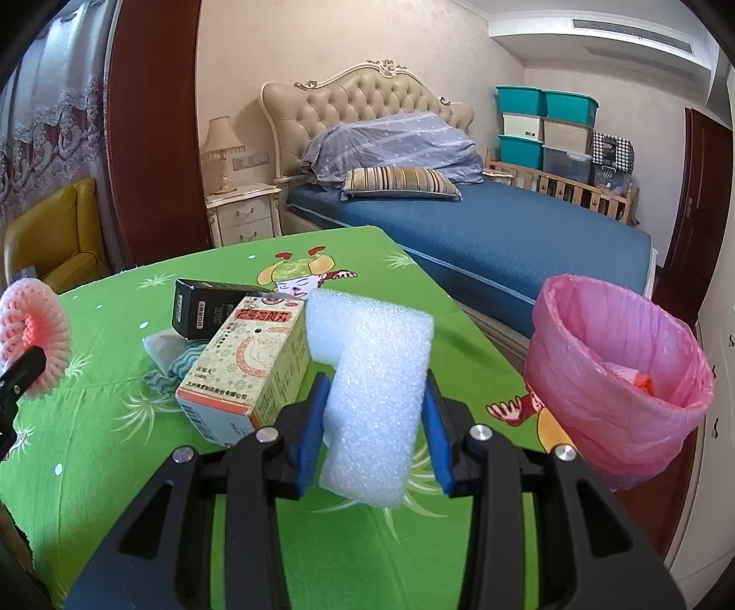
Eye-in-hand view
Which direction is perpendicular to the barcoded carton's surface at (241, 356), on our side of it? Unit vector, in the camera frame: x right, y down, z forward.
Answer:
[-0.01, -0.83, -0.56]
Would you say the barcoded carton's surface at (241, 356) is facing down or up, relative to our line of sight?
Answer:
up
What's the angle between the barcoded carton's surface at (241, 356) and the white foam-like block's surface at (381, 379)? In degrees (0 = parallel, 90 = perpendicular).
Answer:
15°
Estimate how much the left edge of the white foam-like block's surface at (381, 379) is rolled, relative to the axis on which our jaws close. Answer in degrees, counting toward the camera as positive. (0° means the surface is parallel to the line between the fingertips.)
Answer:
-5
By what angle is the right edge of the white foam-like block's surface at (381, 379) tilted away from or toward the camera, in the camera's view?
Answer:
toward the camera by 4°
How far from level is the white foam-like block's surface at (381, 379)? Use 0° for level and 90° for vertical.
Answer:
16°
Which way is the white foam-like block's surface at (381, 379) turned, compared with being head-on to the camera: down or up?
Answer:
up
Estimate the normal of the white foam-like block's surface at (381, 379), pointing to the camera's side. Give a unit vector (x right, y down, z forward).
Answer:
[-0.10, -0.66, -0.75]
